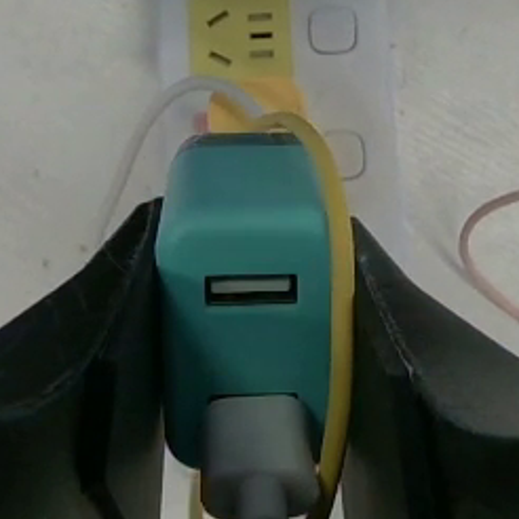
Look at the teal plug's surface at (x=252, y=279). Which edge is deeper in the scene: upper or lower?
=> lower
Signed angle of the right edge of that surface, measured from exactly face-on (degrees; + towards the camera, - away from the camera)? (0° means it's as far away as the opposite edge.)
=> -2
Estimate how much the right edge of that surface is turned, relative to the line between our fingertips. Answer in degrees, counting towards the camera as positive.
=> -3
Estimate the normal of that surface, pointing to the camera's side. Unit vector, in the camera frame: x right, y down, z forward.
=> (0.05, 0.22, -0.97)
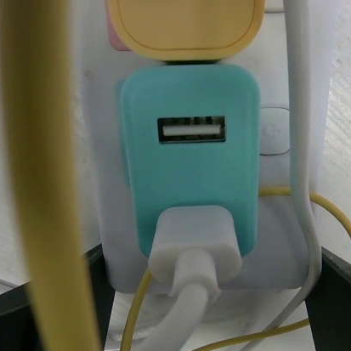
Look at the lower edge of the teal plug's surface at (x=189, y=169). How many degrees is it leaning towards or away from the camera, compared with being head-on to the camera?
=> away by 13°
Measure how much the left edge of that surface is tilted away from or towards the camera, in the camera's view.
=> away by 2°
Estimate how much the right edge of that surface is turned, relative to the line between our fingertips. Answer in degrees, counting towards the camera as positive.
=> -2
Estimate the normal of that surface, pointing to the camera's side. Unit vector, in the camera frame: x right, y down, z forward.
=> (-0.07, 0.24, -0.97)
